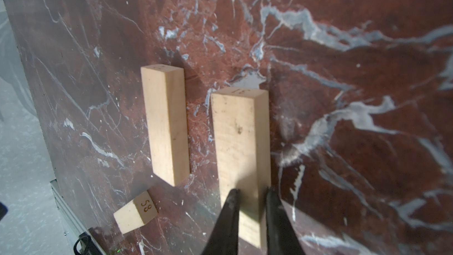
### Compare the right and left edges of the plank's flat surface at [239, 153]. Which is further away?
left

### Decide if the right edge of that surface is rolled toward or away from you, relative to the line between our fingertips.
toward

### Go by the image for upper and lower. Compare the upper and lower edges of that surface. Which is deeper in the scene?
lower

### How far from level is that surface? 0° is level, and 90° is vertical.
1 deg

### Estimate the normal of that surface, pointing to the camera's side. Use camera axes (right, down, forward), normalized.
(-0.60, 0.36, -0.71)

